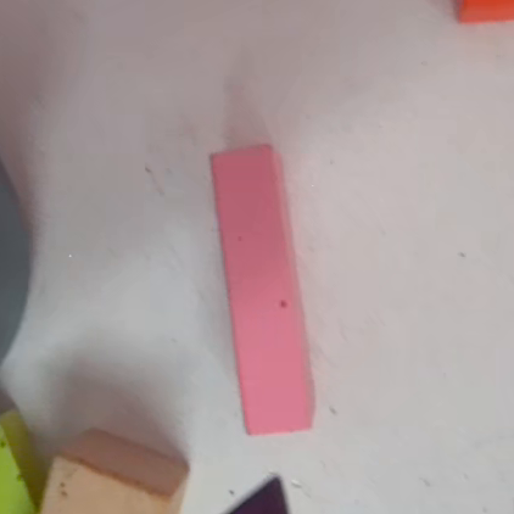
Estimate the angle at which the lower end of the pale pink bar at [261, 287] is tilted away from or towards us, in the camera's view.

away by 2°

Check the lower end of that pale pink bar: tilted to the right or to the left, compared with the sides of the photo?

right

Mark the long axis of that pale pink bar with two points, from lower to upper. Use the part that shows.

[282, 432] and [242, 148]

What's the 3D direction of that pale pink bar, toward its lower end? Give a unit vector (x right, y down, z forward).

(0.14, 0.99, -0.01)

